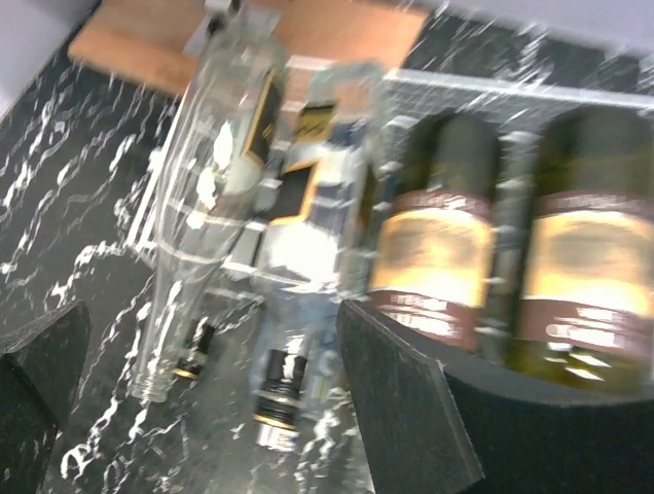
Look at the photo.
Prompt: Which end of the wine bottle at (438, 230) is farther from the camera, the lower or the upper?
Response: the upper end

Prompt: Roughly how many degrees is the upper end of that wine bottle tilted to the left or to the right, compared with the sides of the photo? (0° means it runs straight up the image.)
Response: 7° to the right

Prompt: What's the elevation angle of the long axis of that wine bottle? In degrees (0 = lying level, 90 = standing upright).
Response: 2°

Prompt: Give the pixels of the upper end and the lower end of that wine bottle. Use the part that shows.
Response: (453, 112) and (424, 343)

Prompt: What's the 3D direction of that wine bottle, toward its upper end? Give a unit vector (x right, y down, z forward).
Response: x=0.19, y=-0.91, z=0.38

